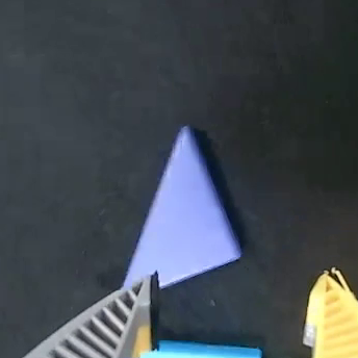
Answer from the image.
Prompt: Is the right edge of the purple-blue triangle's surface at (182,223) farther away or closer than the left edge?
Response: Closer

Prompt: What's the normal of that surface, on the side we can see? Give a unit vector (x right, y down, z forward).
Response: (-0.20, 0.06, -0.98)

